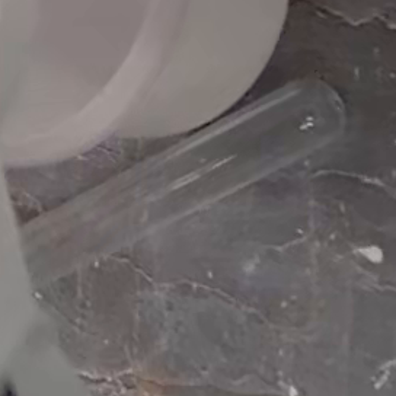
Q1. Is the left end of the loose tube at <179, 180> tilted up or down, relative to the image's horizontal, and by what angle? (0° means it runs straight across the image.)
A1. Down by 27°

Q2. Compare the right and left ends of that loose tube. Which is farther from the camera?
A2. Left

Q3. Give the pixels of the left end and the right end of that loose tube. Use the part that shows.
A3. <25, 258> and <342, 96>

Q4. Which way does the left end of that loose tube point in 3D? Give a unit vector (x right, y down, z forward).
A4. [-0.76, 0.40, 0.51]

